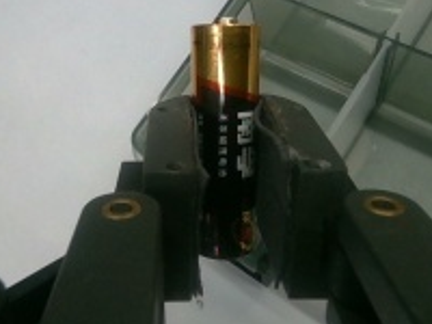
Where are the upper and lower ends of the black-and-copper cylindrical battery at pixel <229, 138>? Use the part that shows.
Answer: <224, 18> and <233, 258>
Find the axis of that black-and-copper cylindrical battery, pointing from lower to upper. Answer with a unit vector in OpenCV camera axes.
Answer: x=-0.04, y=-0.97, z=-0.26
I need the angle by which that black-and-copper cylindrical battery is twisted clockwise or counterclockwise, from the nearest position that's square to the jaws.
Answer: 3° CCW
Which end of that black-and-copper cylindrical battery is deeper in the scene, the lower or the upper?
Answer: lower
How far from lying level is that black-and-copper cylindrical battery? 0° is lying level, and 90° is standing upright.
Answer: 34°
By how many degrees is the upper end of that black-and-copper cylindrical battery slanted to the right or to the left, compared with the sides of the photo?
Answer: 2° left
